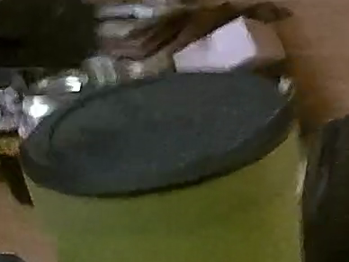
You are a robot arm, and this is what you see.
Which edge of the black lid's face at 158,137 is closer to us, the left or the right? The right edge
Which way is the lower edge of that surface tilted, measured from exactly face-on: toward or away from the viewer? Toward the viewer
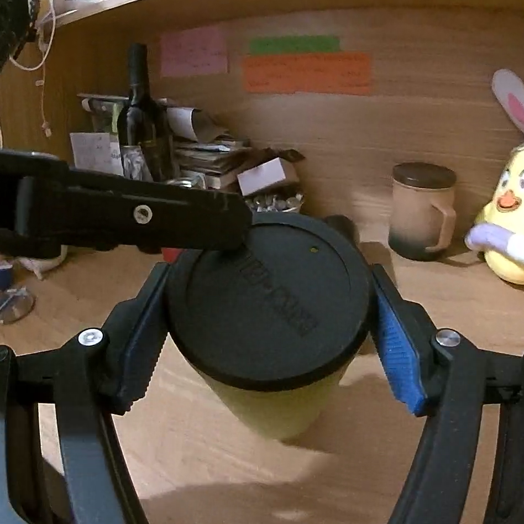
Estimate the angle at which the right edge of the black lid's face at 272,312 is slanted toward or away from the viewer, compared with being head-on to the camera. Toward the viewer by 5 degrees
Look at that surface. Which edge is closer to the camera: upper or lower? The lower edge
